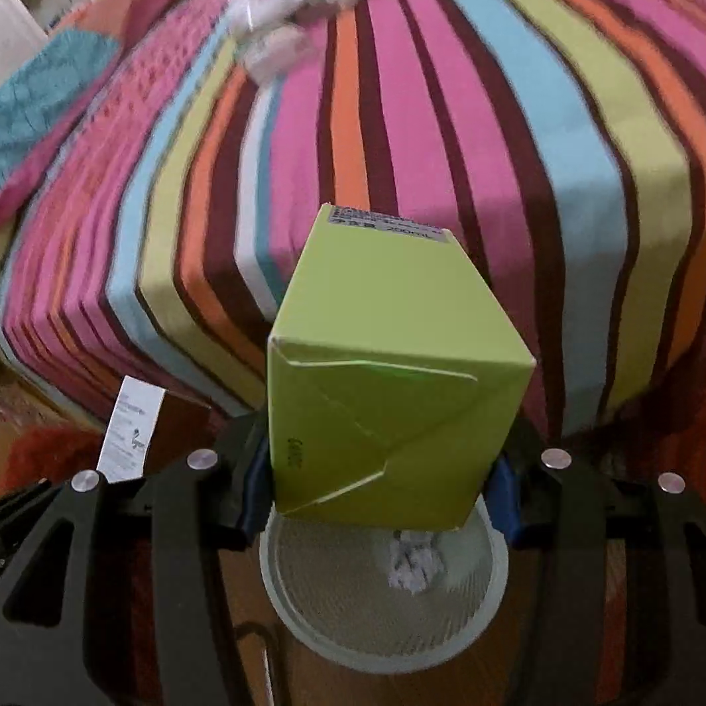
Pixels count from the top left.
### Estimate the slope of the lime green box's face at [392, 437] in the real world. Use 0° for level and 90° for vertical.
53 degrees

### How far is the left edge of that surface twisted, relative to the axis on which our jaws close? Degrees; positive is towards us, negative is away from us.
0

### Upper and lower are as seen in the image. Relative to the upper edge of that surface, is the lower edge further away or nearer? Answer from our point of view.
further away

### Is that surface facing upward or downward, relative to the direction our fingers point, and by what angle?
downward by 5 degrees

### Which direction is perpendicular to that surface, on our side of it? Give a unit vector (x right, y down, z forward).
[-0.05, 0.50, -0.86]

